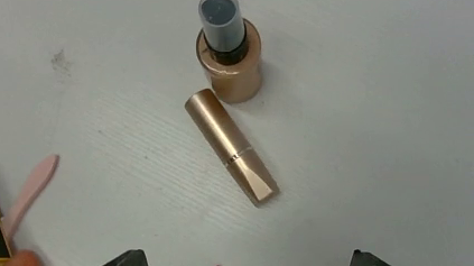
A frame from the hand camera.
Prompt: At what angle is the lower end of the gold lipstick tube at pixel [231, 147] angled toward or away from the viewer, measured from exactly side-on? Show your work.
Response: Ends: lower [266, 200]; upper [195, 93]
Axis, upper to lower (right, down, forward): (0.55, 0.82, -0.15)
Result: 8 degrees toward the viewer

